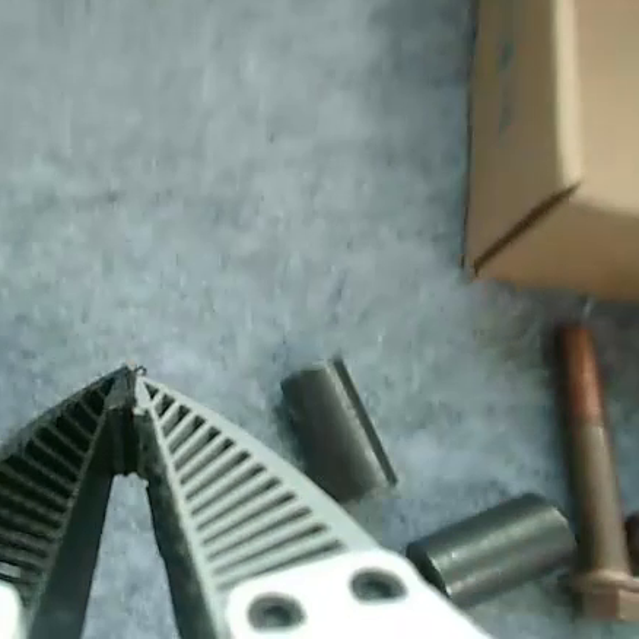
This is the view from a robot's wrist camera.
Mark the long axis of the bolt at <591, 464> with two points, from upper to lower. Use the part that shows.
<571, 322> and <610, 619>
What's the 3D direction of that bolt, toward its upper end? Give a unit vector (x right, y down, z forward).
(0.04, -0.90, 0.43)
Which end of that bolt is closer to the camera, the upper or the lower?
lower
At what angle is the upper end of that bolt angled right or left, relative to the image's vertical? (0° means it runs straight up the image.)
7° left
